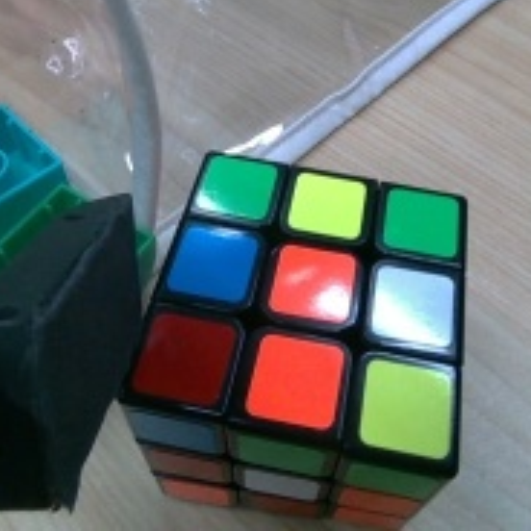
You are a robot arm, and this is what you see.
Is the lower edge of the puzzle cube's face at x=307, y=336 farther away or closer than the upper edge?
closer

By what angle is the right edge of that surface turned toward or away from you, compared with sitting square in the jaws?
2° away

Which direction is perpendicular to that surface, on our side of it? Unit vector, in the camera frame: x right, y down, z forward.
(-0.01, -0.49, -0.87)

